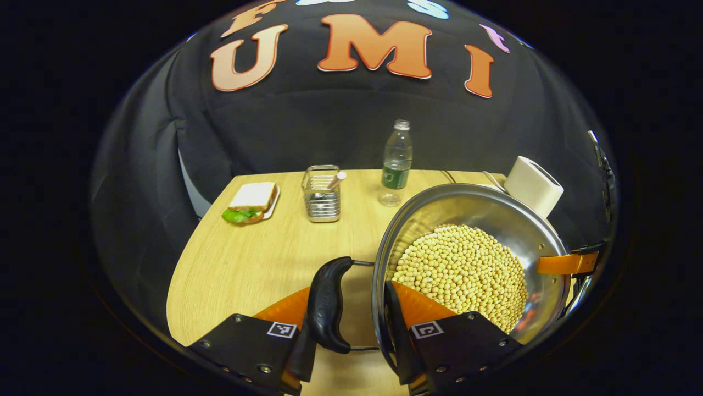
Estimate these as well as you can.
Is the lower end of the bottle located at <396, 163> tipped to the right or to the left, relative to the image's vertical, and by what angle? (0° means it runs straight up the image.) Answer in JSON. {"direction": "left", "degrees": 9}
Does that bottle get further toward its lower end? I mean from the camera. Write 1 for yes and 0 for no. 1
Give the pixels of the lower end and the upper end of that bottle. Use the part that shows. <388, 206> and <402, 119>
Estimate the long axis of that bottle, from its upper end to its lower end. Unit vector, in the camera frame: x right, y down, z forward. (-0.04, 0.87, 0.50)
